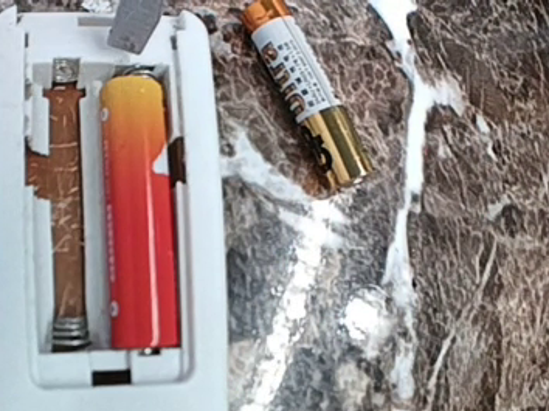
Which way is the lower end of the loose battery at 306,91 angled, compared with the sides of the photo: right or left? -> Right
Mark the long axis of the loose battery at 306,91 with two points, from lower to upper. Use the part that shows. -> 353,183 and 253,1
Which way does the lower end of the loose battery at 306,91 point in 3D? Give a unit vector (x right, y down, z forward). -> x=0.42, y=0.91, z=-0.06
